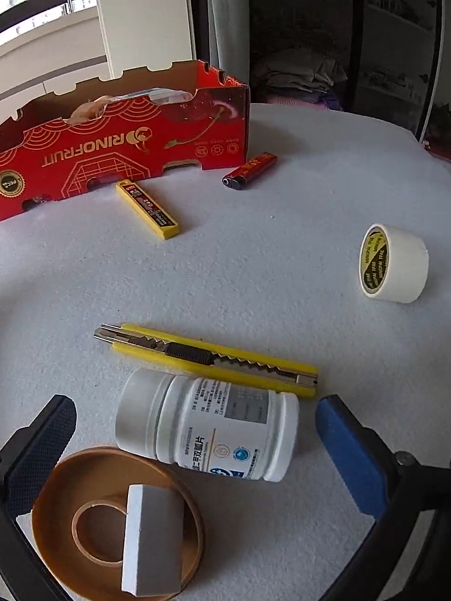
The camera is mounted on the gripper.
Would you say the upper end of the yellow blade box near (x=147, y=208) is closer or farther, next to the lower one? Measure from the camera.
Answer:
farther
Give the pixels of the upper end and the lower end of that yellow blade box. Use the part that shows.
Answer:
(x=121, y=180) and (x=174, y=237)
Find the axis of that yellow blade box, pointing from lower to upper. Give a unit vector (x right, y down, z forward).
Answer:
[-0.58, -0.68, 0.45]
